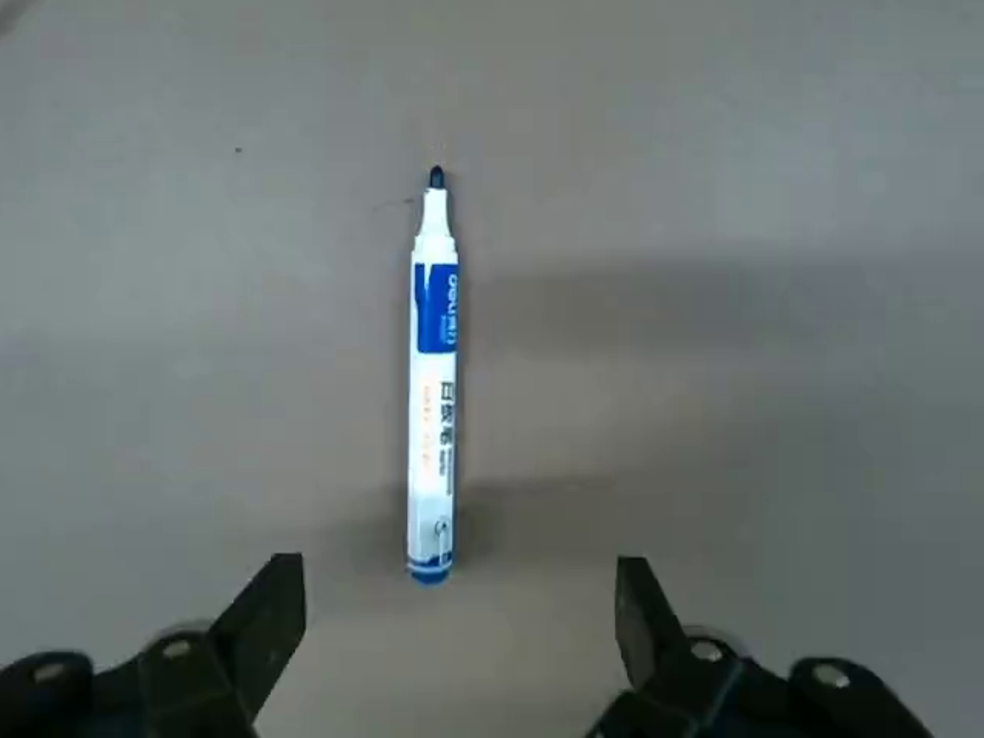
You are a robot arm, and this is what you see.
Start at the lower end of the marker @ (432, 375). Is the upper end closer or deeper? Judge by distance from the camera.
closer
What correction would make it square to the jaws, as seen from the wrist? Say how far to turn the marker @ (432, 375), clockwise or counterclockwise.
turn it counterclockwise by 2°
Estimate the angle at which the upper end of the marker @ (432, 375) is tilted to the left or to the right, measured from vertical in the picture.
0°
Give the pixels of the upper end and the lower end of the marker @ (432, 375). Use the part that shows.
(434, 166) and (431, 583)
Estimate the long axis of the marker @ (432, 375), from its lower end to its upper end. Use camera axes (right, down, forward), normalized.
x=0.03, y=-0.99, z=-0.16
